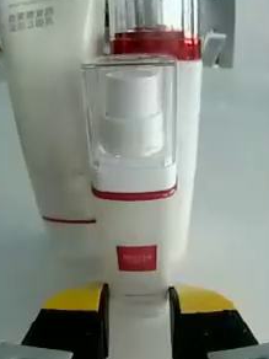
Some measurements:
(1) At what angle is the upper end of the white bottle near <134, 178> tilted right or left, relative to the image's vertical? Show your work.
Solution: Ends: upper <134, 56>; lower <136, 299>
Result: 0°
